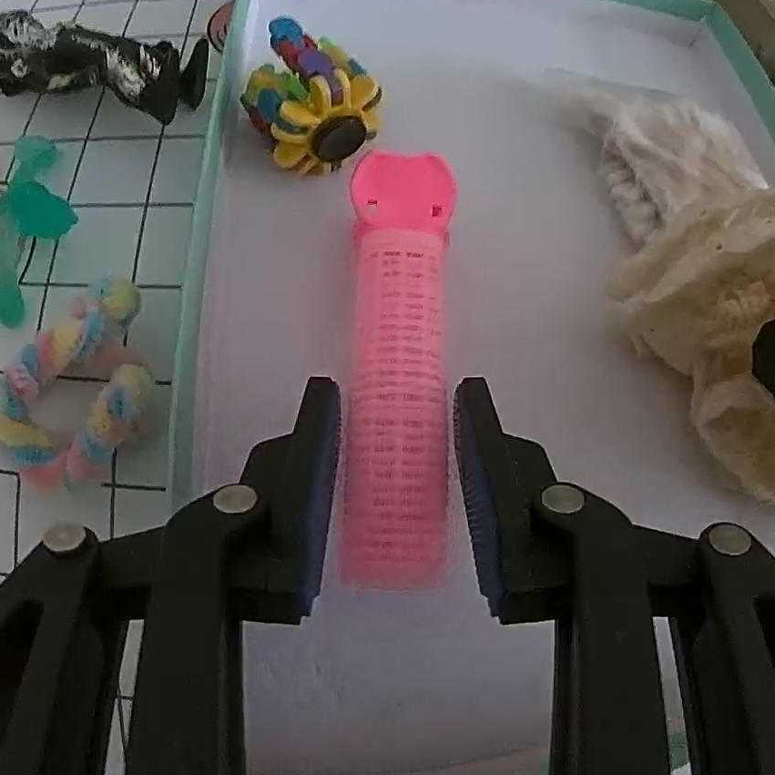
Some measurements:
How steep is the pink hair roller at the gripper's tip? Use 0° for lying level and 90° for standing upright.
2°.

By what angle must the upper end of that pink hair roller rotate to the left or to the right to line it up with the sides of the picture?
Turn it 2° left.

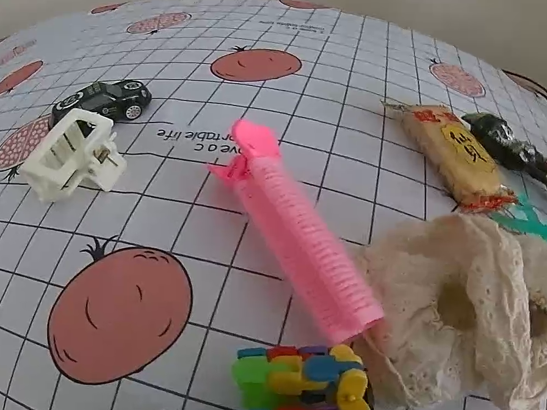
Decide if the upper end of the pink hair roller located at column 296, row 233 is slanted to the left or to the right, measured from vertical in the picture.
Left.

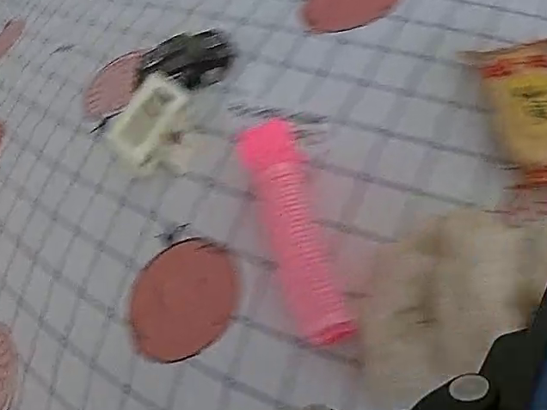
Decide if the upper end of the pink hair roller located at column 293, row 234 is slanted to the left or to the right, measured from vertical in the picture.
Left.

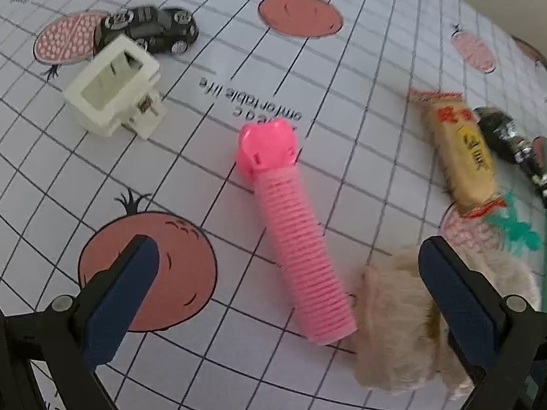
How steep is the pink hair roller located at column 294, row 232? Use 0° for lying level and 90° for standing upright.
4°.

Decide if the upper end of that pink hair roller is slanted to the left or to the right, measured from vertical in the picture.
Left.

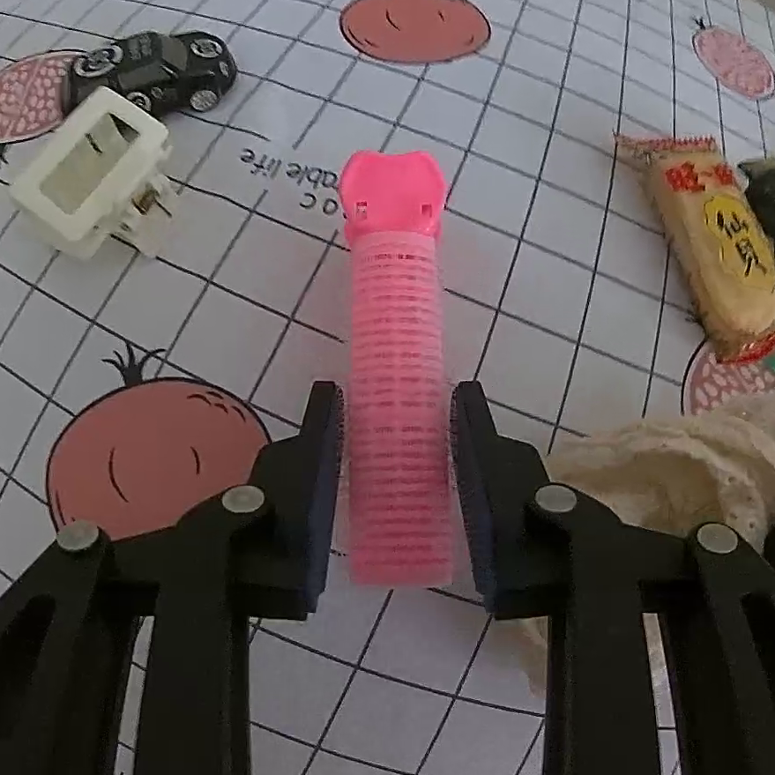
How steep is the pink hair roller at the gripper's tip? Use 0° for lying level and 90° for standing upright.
5°.

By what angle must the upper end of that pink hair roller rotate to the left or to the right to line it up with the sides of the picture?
Turn it 2° right.

